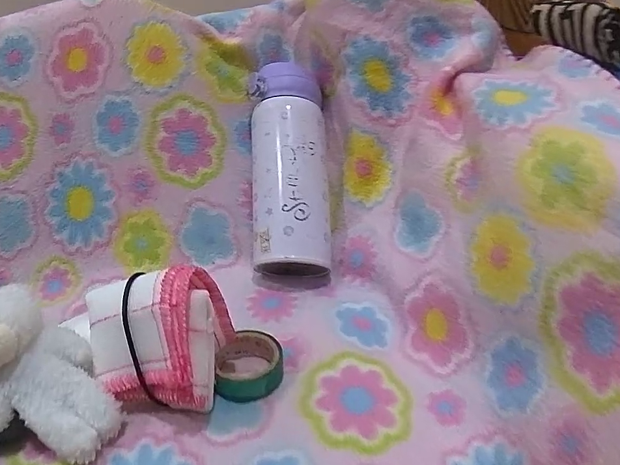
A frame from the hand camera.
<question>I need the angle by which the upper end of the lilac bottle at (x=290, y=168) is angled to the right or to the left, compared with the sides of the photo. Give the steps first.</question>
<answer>Ends: upper (x=282, y=62); lower (x=294, y=276)
Result: left by 3°</answer>
